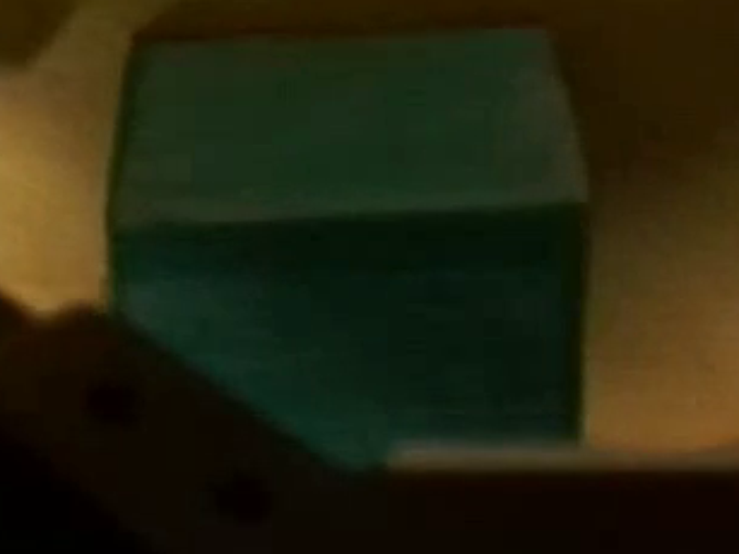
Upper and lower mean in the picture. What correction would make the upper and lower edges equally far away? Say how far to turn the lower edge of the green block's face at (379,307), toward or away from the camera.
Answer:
turn it toward the camera by 32 degrees
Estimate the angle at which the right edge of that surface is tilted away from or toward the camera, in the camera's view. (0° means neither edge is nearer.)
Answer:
away by 3 degrees
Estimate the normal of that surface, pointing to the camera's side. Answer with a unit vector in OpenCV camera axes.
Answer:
(0.04, 0.52, -0.85)
